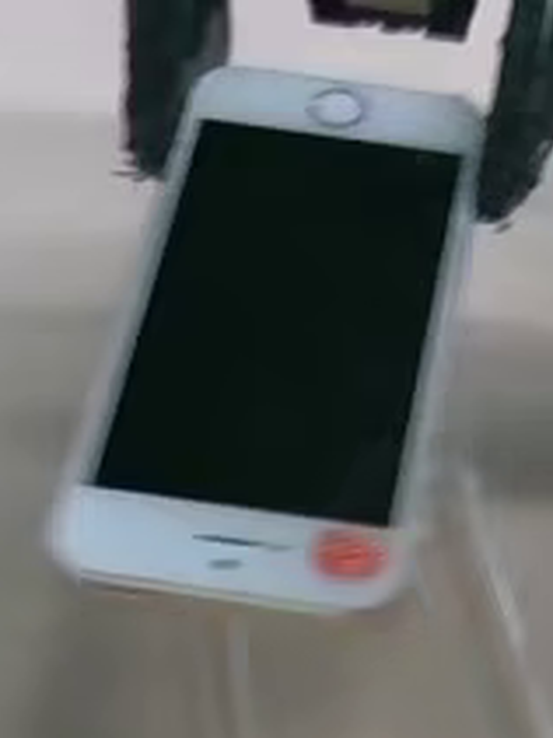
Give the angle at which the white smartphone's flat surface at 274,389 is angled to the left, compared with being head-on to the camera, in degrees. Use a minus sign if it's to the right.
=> 4
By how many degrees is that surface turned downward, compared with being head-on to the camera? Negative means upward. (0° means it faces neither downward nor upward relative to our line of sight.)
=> -44
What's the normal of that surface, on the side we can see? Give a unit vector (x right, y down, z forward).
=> (-0.05, -0.71, -0.70)
